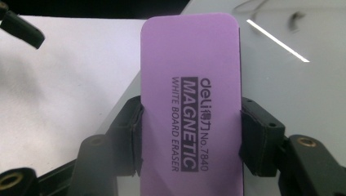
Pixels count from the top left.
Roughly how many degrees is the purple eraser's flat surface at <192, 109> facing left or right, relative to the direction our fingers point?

8° left

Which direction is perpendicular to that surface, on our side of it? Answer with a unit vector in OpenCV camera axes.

[-0.12, -0.03, -0.99]

